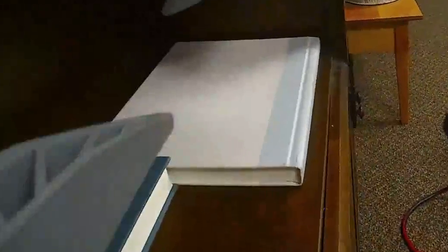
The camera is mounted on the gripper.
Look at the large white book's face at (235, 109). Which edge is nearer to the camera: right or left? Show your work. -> Normal (right, down, forward): x=-0.18, y=-0.80, z=-0.58
Result: right
